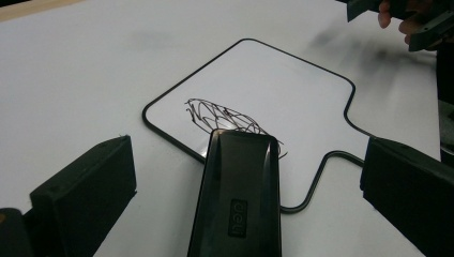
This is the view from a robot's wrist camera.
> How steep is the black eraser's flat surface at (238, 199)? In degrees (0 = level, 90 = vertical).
3 degrees.
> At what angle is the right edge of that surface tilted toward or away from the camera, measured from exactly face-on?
Away from the camera by 10 degrees.
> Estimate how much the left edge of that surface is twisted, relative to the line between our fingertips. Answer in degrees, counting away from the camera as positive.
-7
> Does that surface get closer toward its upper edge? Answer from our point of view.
No.
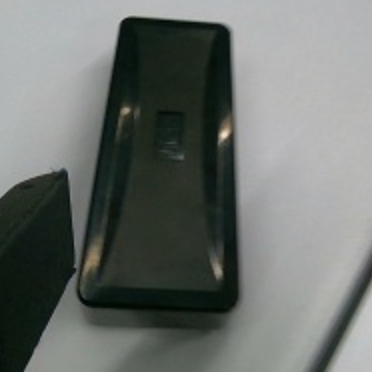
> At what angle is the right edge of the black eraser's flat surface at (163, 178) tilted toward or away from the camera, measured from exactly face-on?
Away from the camera by 2 degrees.
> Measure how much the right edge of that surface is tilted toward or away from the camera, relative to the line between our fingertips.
Away from the camera by 5 degrees.
